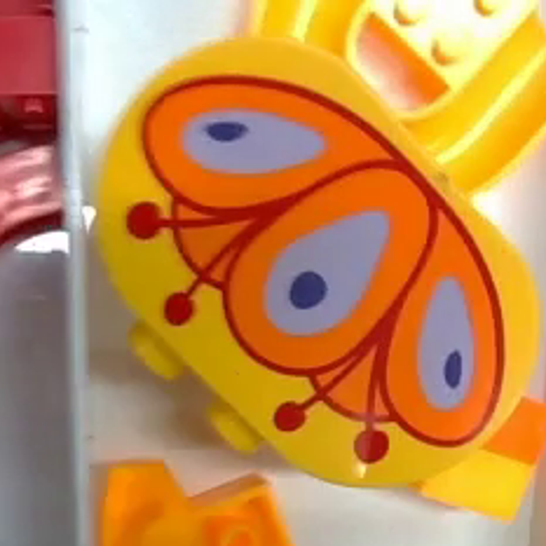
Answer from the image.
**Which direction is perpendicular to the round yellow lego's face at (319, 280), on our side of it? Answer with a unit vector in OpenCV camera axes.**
[0.05, 0.10, -0.99]

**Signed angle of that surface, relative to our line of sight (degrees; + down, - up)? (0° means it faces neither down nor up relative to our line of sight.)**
6

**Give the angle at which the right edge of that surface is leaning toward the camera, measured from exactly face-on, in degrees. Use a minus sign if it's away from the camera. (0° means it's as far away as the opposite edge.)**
-6

